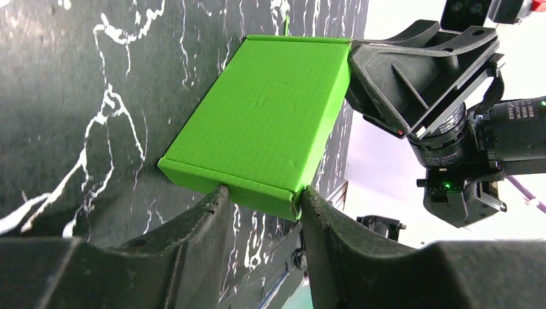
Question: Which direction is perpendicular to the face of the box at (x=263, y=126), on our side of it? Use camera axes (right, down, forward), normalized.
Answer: (-0.15, -0.58, -0.80)

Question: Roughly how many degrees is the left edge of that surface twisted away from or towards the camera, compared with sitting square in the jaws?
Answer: Away by 9°.

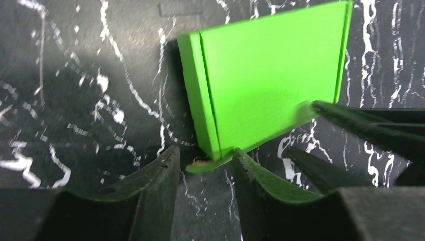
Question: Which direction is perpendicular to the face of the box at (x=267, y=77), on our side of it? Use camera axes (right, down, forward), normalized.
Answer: (0.47, 0.29, -0.83)

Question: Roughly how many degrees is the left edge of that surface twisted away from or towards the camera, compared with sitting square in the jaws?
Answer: Towards by 27°.

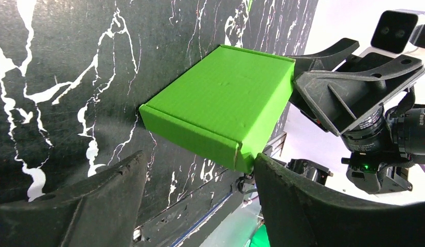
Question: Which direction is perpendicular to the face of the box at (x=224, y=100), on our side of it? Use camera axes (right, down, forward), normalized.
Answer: (-0.05, -0.73, -0.68)

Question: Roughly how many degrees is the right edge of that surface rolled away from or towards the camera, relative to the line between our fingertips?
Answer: Towards by 4°.

